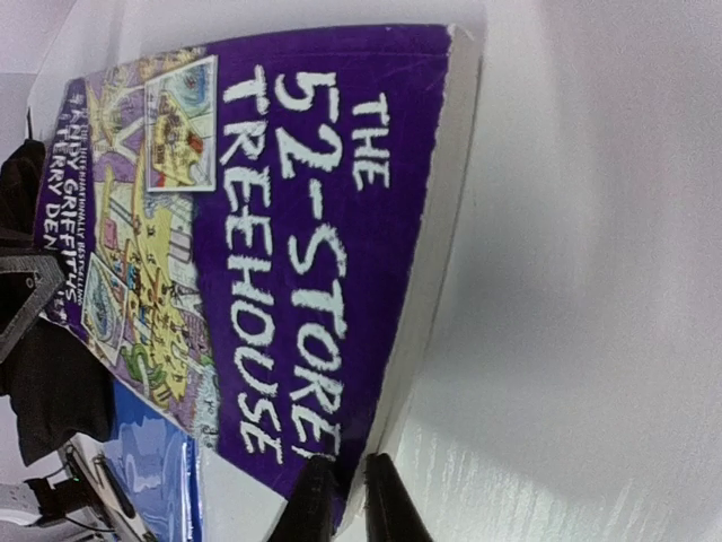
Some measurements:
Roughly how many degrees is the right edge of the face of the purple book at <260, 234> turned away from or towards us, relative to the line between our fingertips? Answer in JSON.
{"direction": "towards", "degrees": 29}

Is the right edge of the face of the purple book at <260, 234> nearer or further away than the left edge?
Nearer.

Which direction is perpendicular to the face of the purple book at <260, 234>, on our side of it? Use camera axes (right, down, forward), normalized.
(-0.47, 0.13, -0.87)

